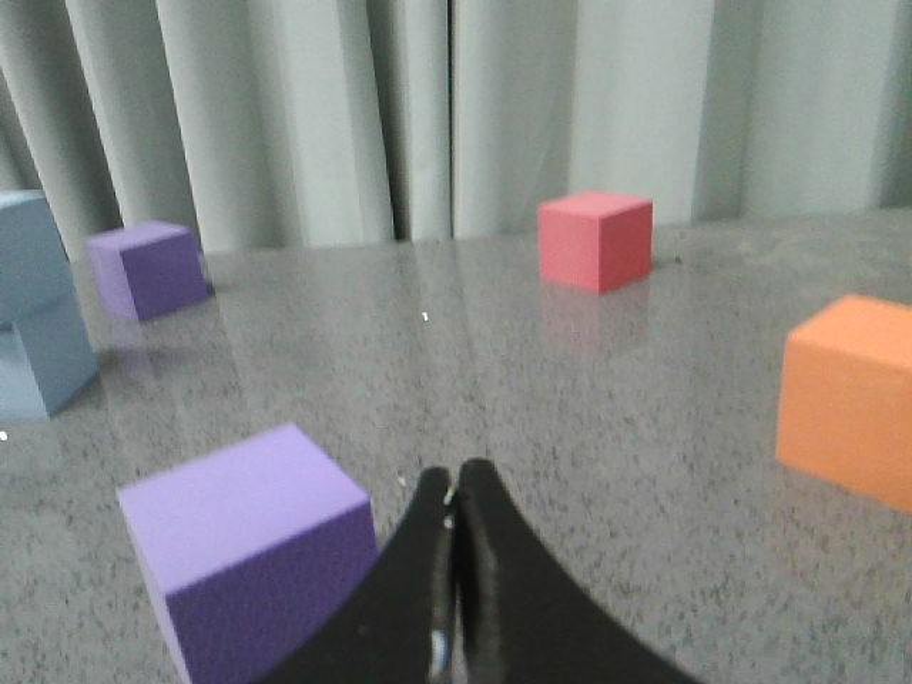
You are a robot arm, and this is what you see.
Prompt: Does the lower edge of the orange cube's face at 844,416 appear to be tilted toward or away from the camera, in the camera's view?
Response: Away from the camera.

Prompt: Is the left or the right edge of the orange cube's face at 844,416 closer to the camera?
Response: The right edge.

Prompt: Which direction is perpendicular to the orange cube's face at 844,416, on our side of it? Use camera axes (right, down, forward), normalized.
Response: x=-0.76, y=0.34, z=-0.56

